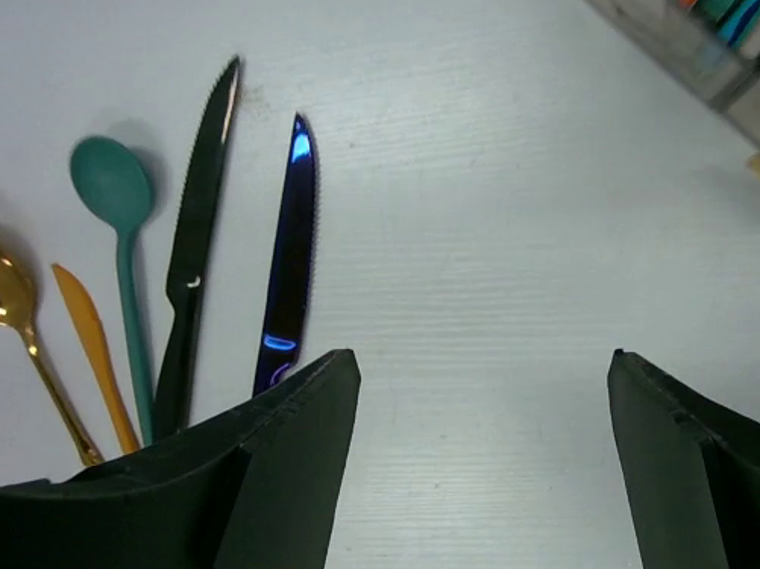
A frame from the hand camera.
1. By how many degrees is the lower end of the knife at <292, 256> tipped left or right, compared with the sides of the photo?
7 degrees left.
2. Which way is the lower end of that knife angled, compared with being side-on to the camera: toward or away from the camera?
Away from the camera.
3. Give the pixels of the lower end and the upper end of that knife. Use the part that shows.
<275, 396> and <309, 116>
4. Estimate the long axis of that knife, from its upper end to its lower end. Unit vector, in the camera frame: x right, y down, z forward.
[-0.14, 0.98, 0.16]
